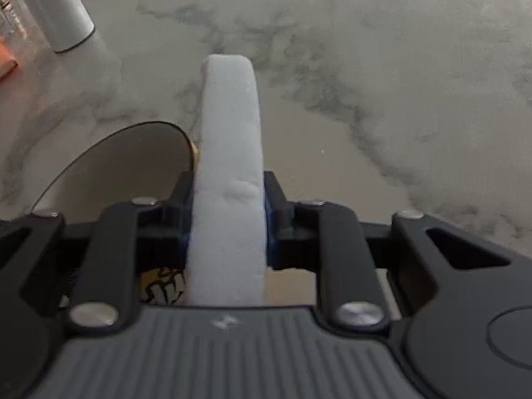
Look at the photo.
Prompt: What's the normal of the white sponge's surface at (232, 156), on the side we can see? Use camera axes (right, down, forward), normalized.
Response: x=0.06, y=-0.68, z=-0.73

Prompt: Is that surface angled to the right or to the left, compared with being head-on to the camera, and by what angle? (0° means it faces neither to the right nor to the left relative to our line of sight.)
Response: to the right by 1°

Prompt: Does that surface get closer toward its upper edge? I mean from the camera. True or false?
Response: false

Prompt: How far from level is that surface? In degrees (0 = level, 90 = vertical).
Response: 21°

